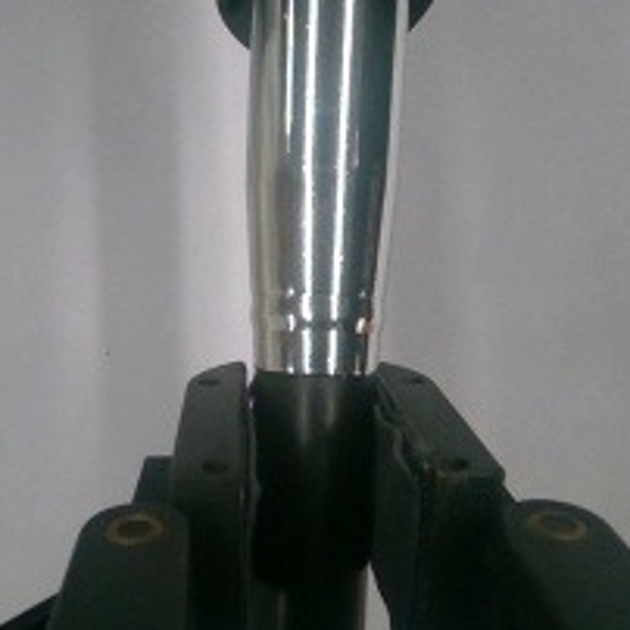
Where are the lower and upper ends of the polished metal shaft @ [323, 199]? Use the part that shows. [312, 374] and [334, 1]
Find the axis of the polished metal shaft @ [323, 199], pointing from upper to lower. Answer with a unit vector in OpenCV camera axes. (-0.05, 0.98, 0.17)
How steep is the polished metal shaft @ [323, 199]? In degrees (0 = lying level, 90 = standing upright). 21 deg
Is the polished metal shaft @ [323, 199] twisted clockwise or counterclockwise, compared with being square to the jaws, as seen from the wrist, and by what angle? clockwise by 2 deg
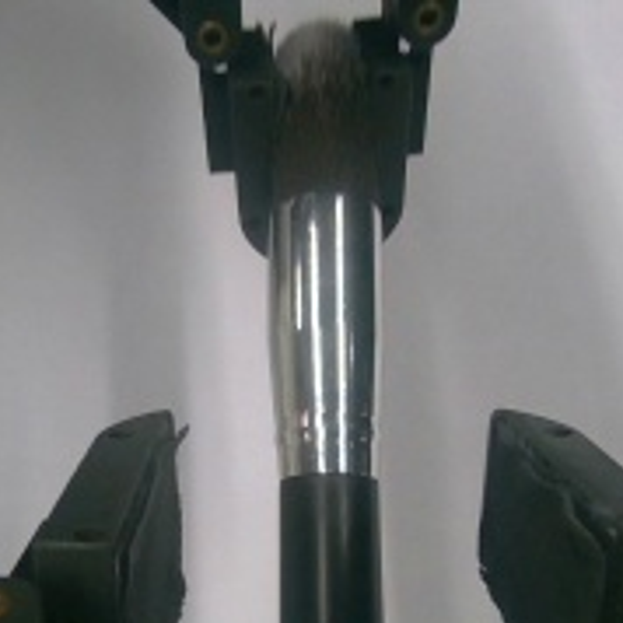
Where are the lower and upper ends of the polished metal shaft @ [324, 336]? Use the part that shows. [327, 474] and [320, 193]
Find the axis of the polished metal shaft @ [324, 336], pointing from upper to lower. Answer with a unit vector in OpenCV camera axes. (0.02, 0.93, -0.38)
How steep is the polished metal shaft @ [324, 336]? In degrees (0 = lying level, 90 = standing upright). 9 deg
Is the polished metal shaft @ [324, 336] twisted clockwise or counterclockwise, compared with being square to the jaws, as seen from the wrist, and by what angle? counterclockwise by 1 deg
